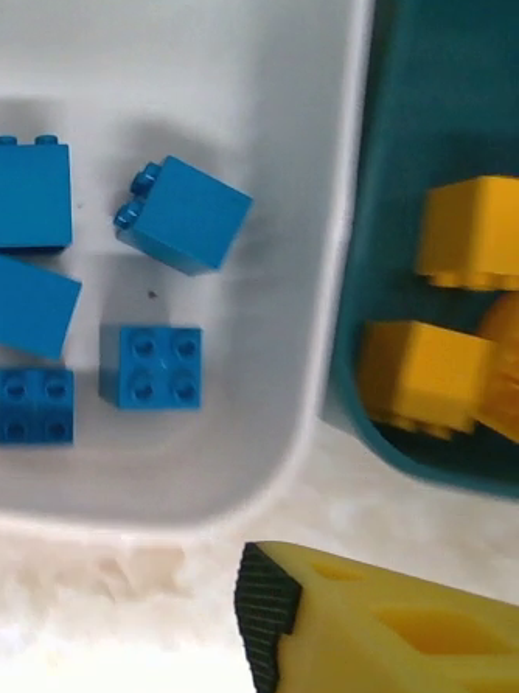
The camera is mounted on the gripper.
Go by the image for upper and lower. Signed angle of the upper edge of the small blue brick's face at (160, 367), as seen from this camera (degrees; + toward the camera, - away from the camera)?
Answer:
5
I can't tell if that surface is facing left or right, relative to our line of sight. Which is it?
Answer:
right
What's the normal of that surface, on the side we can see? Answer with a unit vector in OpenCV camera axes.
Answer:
(0.41, 0.06, -0.91)
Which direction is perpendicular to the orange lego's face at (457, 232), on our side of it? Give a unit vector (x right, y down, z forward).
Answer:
(-0.89, -0.10, -0.44)
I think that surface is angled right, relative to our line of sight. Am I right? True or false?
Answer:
false
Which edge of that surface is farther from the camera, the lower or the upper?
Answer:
the upper edge
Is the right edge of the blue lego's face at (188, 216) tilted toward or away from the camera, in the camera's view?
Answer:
away from the camera
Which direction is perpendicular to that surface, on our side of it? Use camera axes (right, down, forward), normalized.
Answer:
(0.41, 0.07, -0.91)
